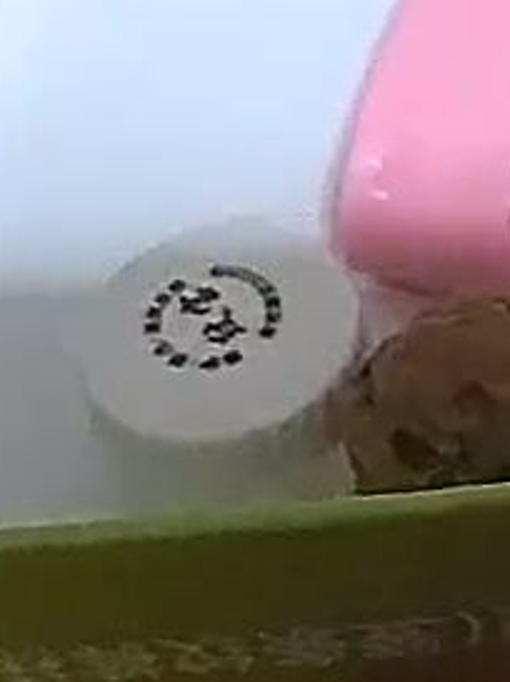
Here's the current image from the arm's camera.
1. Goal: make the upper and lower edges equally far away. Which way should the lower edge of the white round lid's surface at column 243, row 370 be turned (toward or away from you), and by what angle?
Turn it 38° away from me
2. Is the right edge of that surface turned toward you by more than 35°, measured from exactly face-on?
No
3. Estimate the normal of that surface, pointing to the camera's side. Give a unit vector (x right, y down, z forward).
[-0.18, -0.62, -0.76]
